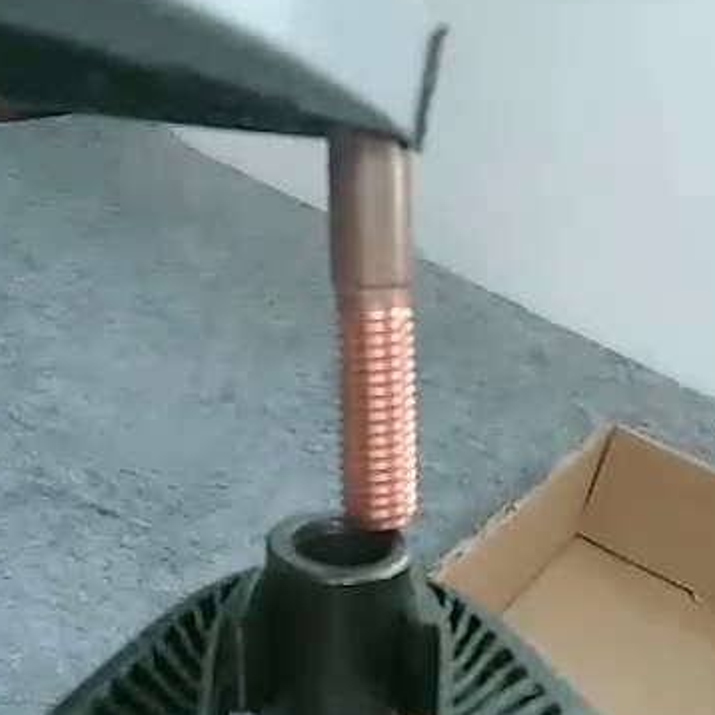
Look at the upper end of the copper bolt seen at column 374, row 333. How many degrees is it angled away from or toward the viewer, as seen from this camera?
Toward by 8°
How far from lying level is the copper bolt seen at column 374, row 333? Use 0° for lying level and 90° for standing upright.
68°
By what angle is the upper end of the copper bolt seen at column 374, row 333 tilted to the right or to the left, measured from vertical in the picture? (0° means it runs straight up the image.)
Left by 3°
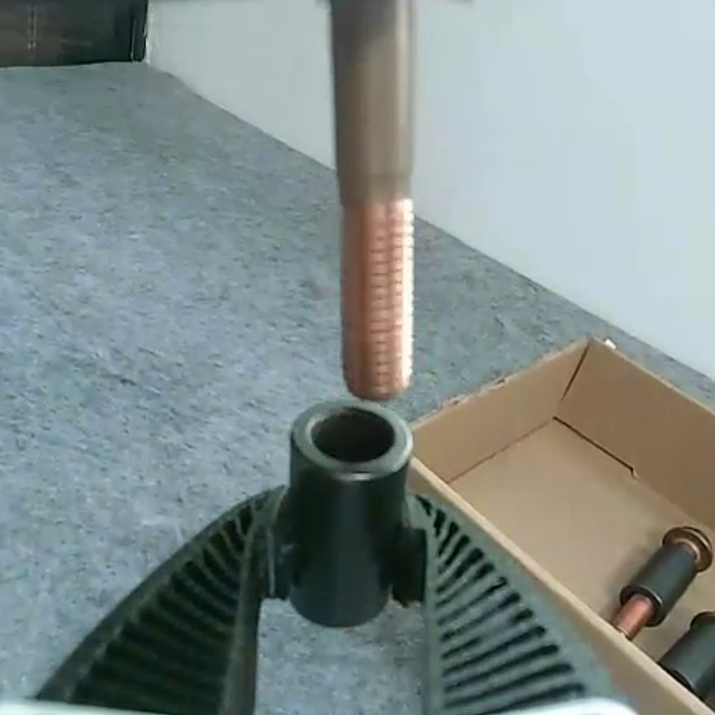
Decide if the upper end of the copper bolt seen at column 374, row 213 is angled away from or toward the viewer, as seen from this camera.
Toward
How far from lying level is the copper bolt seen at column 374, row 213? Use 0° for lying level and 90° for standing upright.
71°
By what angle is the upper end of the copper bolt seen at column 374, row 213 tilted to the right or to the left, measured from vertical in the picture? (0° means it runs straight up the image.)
Left by 1°
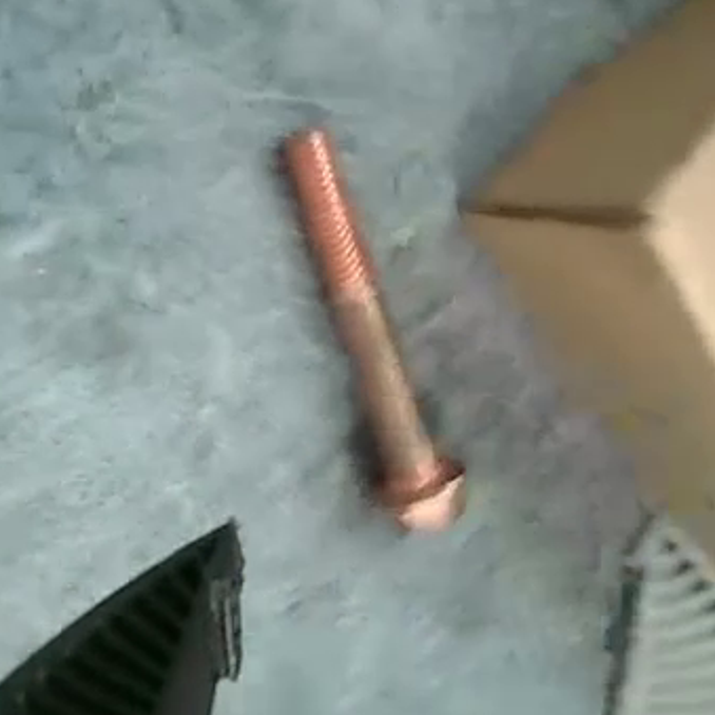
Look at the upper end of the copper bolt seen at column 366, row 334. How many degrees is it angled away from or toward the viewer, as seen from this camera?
Toward by 17°
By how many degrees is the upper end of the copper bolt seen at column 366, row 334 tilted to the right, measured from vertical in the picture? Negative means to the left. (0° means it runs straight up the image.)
-19
